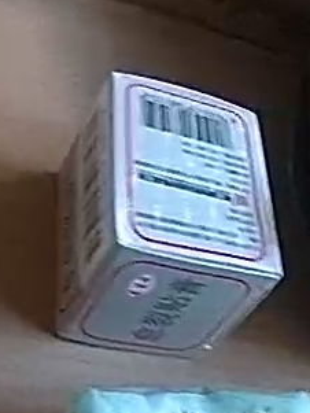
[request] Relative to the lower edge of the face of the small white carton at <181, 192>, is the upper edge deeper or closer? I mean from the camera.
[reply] deeper
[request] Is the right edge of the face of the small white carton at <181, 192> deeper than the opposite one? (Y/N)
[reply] Y
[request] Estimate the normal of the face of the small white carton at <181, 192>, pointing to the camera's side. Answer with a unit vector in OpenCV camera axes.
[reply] [0.38, -0.60, -0.70]
